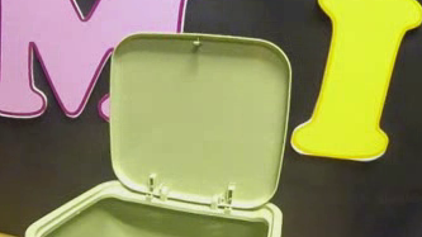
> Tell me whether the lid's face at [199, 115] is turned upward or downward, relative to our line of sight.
downward
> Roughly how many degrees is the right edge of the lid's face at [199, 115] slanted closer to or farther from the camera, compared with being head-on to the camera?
closer to the camera by 17 deg
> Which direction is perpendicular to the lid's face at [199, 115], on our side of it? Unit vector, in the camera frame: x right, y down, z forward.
x=-0.26, y=0.19, z=-0.95
